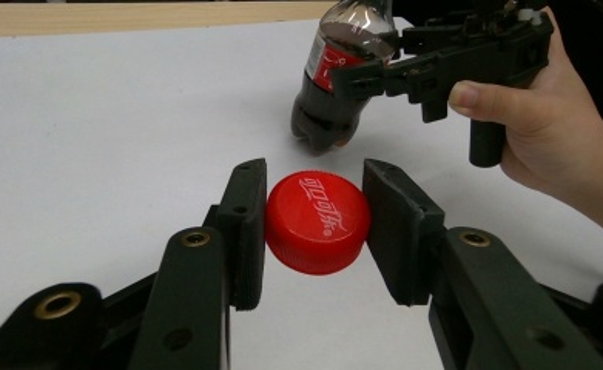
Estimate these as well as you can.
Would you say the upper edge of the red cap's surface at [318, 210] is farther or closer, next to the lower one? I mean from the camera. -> Farther
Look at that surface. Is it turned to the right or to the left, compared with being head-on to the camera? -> To the right
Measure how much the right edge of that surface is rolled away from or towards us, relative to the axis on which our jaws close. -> 5 degrees away from us
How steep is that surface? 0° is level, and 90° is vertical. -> 12 degrees
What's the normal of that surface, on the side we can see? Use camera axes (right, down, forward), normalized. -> x=0.12, y=-0.66, z=-0.74
